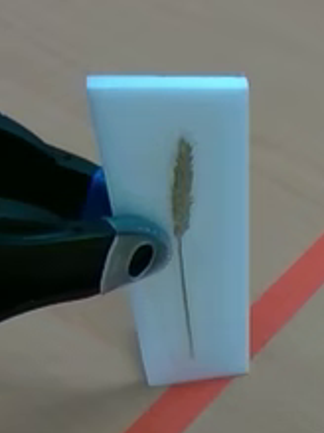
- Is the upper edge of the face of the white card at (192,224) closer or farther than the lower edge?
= Closer.
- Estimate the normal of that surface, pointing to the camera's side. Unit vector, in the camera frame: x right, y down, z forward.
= x=0.08, y=0.64, z=-0.76
